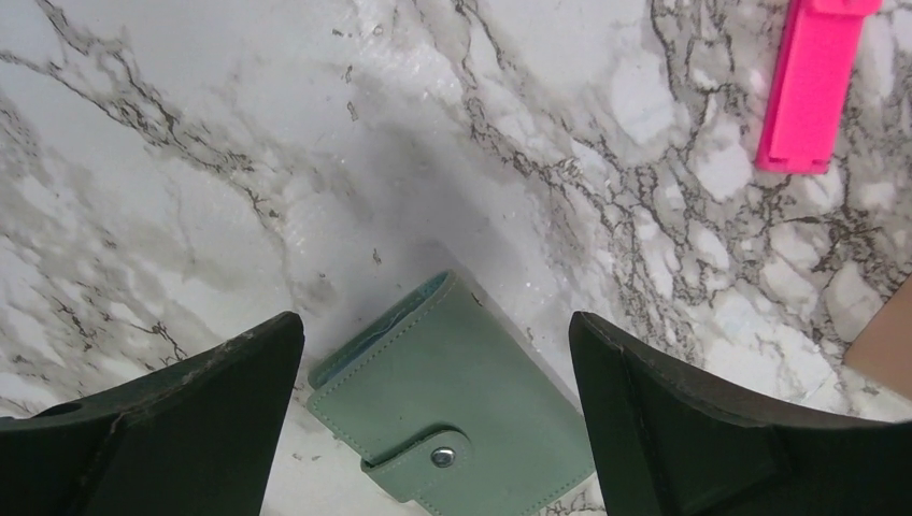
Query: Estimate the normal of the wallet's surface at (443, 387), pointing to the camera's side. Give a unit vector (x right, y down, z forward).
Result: x=0.10, y=0.26, z=-0.96
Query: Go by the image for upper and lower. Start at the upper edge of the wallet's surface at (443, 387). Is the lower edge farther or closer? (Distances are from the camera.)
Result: Farther.
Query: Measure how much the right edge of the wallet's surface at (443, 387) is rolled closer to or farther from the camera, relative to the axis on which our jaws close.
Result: Farther by 6°.
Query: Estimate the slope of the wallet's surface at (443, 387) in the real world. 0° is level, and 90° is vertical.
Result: 2°.
